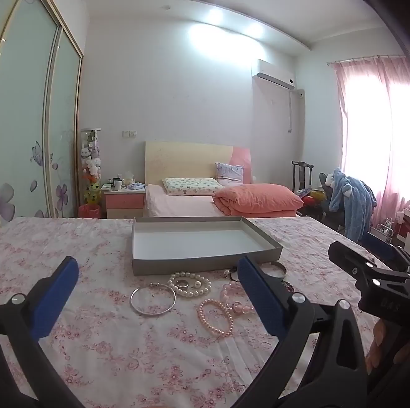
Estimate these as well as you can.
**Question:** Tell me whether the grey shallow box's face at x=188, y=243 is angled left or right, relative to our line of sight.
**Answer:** Right

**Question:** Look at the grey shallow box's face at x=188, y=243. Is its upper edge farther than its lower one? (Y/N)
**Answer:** Y

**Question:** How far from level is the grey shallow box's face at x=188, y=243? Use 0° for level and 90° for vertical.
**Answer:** 1°

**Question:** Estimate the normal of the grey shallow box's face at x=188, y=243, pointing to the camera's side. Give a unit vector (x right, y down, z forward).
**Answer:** [0.10, -0.95, -0.29]

